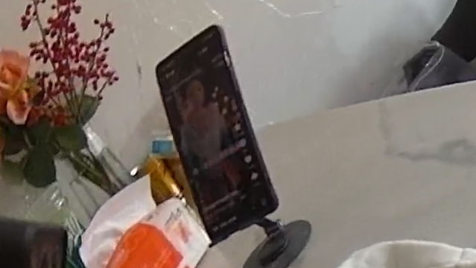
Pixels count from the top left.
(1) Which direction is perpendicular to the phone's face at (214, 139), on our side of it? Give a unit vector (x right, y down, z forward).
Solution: (-0.51, 0.05, -0.86)
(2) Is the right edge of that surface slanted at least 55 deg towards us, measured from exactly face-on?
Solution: No
